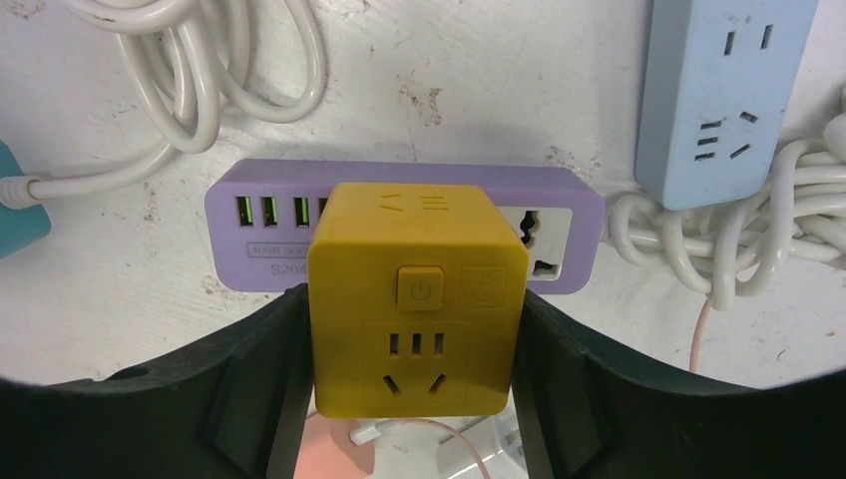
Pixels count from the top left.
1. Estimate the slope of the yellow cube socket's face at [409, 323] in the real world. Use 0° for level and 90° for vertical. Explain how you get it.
Normal (right, down, forward): x=0.08, y=0.36, z=-0.93
Up: x=0.06, y=0.43, z=-0.90
Result: 5°
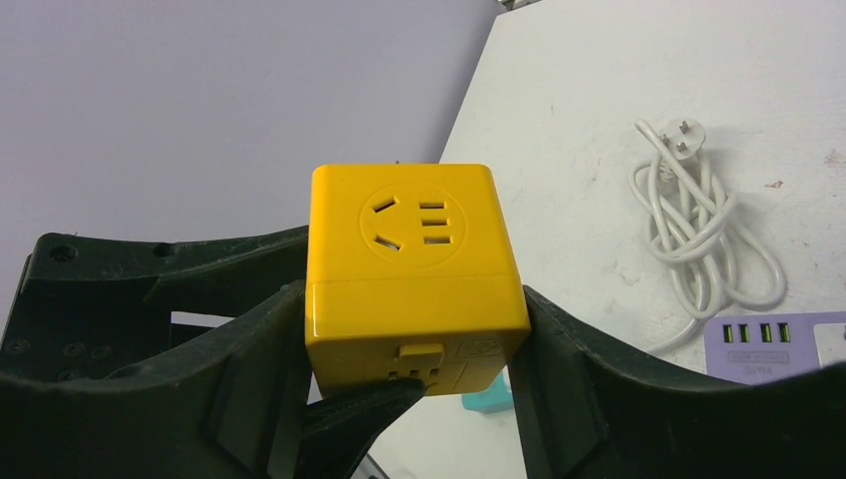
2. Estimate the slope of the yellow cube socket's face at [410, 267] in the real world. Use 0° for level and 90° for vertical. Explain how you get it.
Normal (right, down, forward): x=0.08, y=-0.54, z=-0.84
Up: x=-0.73, y=-0.35, z=-0.58
Result: 52°
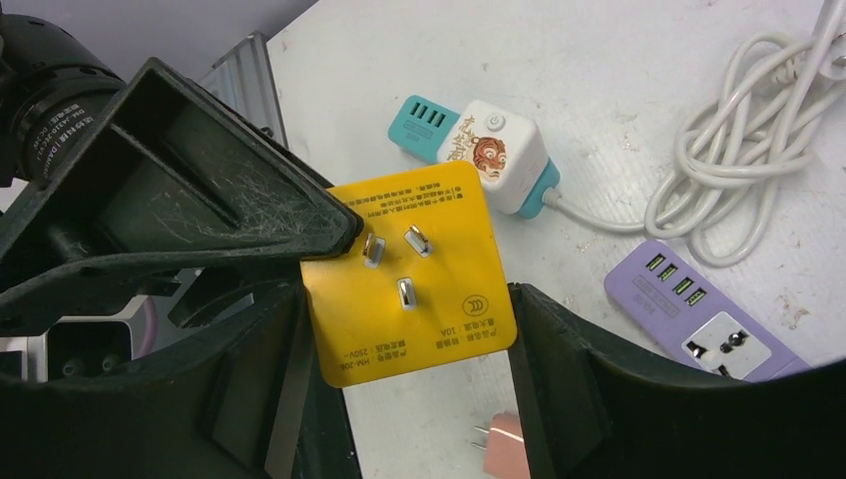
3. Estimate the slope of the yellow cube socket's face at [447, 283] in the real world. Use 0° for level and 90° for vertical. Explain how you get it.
Normal (right, down, forward): x=0.04, y=-0.15, z=-0.99
Up: x=-0.45, y=-0.21, z=-0.87
Result: 30°
